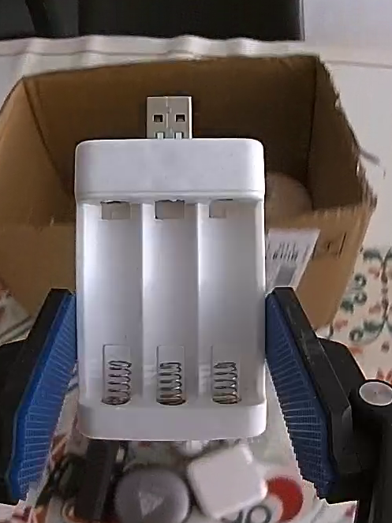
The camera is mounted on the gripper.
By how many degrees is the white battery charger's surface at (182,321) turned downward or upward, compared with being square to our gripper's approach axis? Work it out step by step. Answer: Normal (right, down, forward): x=0.03, y=-0.11, z=-0.99
Fingers: x=-0.05, y=-0.42, z=0.91
Result: up by 31°
